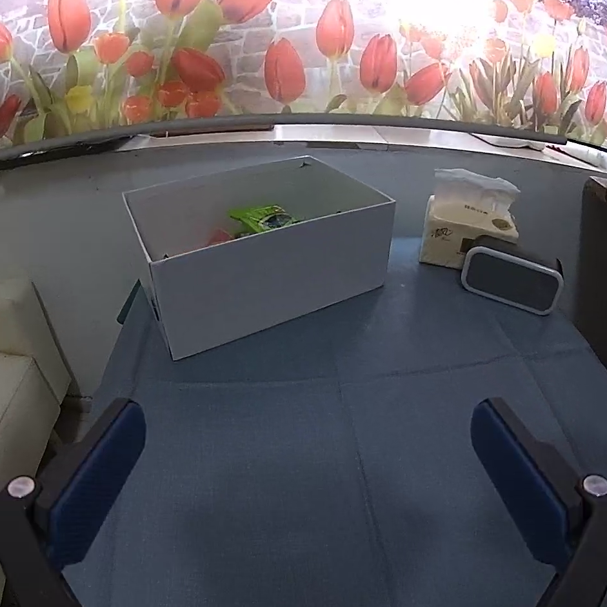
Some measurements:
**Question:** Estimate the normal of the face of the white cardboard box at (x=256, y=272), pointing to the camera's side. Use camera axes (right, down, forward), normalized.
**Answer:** x=0.52, y=0.53, z=-0.67

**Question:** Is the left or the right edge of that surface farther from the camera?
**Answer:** the right edge

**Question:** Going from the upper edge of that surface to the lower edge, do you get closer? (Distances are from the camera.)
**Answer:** no

